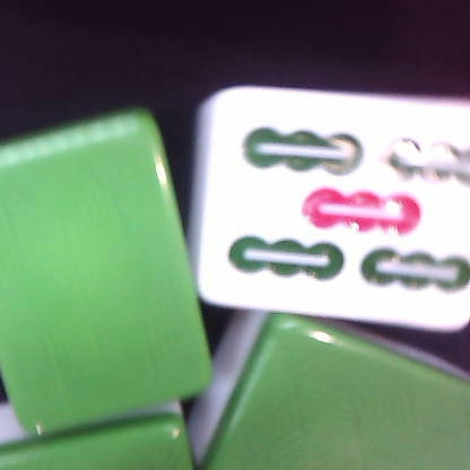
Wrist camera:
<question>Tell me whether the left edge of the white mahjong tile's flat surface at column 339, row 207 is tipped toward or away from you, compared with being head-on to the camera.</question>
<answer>toward</answer>
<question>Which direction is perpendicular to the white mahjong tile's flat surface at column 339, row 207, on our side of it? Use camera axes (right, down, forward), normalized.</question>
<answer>(0.23, 0.12, -0.97)</answer>
